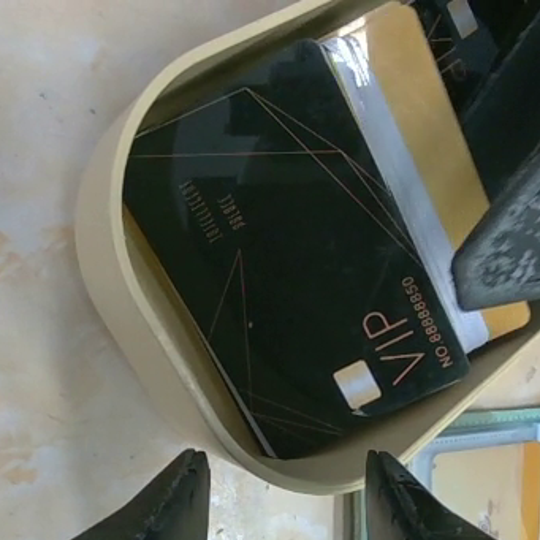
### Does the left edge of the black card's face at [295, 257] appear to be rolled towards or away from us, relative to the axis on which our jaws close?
towards us

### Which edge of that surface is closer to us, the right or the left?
the left edge

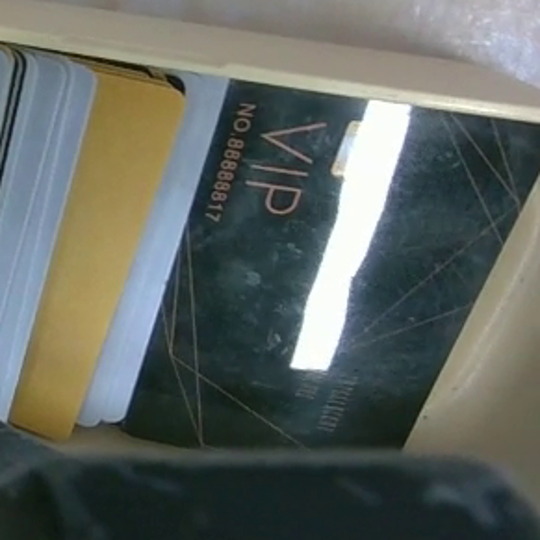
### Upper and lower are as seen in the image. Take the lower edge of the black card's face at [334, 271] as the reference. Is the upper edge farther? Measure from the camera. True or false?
false

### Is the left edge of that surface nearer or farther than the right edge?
nearer

